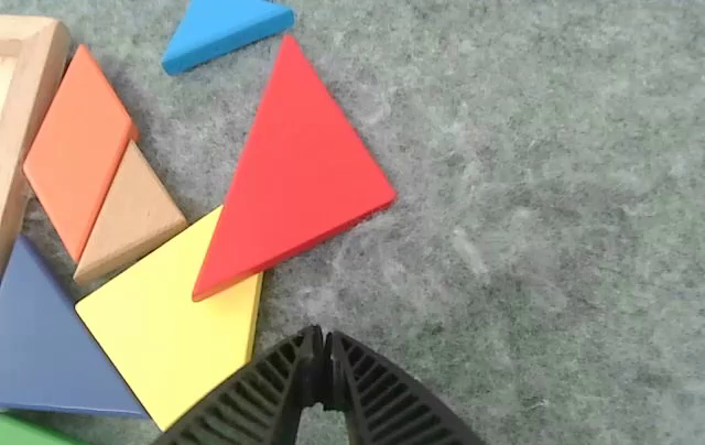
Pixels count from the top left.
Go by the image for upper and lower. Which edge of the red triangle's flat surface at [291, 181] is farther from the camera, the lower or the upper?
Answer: Upper
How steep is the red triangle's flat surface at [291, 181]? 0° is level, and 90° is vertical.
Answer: 6°
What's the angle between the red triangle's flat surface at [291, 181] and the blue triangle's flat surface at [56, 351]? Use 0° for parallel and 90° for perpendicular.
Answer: 5°
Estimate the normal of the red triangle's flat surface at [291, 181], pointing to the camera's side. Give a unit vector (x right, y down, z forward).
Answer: (0.13, -0.40, -0.91)
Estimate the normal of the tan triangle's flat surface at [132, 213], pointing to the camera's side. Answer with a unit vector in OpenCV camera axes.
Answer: (0.05, -0.38, -0.92)
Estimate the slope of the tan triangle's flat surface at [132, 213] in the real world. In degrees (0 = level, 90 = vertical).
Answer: 1°
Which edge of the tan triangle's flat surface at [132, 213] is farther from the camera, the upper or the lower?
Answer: Upper
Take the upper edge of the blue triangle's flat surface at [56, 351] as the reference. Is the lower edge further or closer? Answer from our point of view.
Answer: Closer
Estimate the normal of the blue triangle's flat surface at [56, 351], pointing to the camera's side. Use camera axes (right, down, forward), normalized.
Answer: (0.05, -0.39, -0.92)
